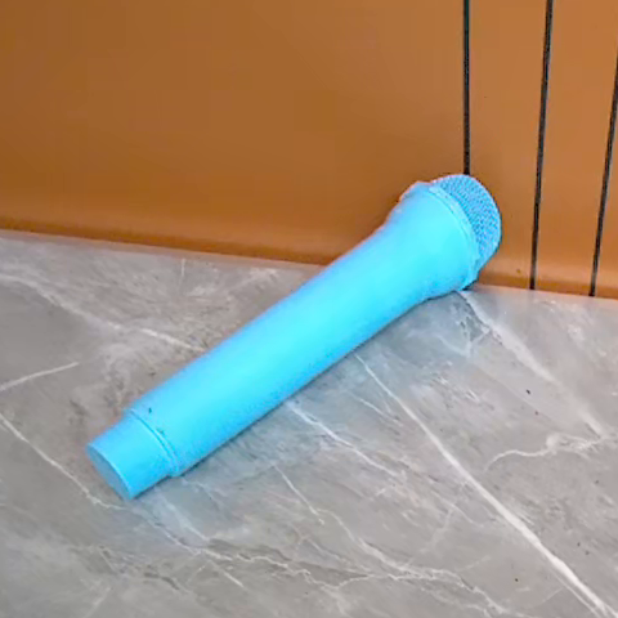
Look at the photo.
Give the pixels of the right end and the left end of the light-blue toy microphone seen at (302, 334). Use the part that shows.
(490, 195) and (107, 481)
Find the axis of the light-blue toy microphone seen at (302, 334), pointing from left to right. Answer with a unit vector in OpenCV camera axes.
x=0.72, y=-0.52, z=0.46
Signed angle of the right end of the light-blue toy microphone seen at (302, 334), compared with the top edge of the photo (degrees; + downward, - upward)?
-37
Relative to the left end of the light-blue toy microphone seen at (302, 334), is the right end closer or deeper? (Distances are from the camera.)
deeper
